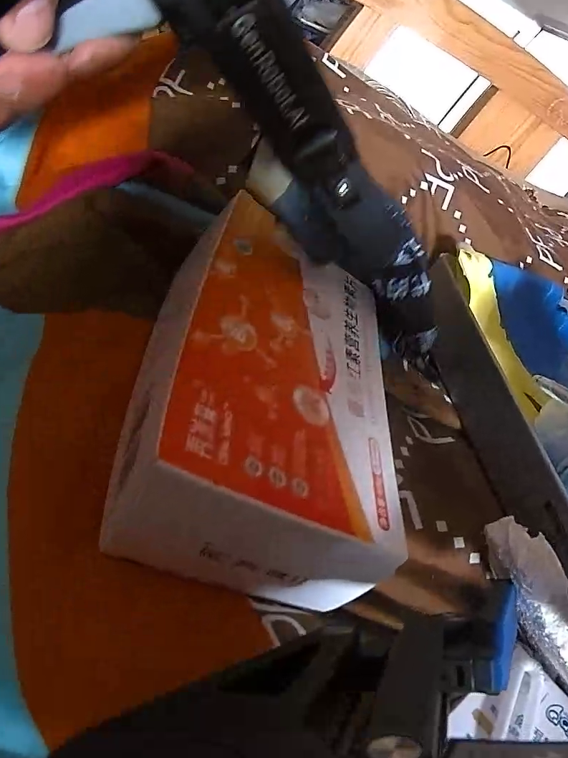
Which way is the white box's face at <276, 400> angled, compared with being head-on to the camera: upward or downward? up
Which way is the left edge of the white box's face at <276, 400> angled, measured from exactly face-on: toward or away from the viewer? toward
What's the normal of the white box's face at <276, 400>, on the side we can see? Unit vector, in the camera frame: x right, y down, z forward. (0.59, -0.57, -0.58)
